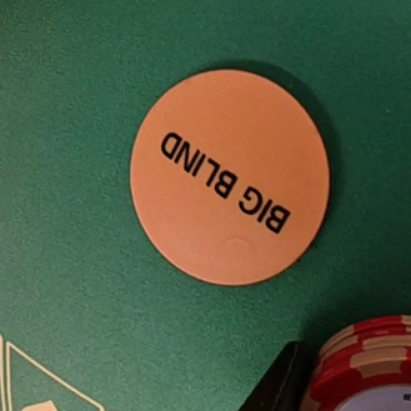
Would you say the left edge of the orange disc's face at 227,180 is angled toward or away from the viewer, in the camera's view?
away
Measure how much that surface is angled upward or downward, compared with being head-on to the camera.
6 degrees down
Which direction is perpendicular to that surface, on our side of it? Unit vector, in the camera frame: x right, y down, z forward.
x=-0.40, y=0.15, z=-0.91
